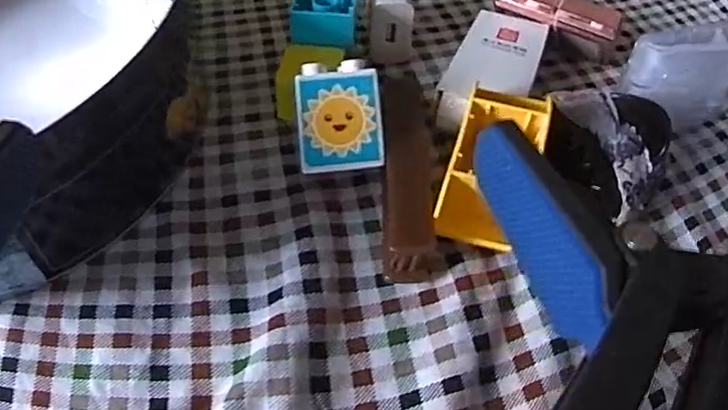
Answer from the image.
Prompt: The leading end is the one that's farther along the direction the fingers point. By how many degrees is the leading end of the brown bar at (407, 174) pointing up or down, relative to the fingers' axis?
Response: up by 14 deg

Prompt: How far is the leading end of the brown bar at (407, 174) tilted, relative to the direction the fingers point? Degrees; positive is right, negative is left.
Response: 11

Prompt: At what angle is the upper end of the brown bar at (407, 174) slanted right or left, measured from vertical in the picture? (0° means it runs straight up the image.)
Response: left by 2 deg

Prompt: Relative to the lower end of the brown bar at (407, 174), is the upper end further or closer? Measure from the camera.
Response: further

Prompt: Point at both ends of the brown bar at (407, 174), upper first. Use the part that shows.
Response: (401, 65) and (410, 283)

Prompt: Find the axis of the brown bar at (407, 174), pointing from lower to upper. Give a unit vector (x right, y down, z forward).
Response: (0.02, -0.80, 0.60)

